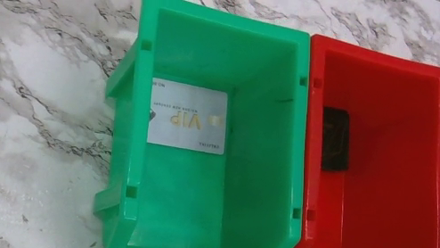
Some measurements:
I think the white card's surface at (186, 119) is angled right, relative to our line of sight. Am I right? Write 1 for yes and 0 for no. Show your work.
Normal (right, down, forward): [0.50, -0.24, -0.83]
Result: 1
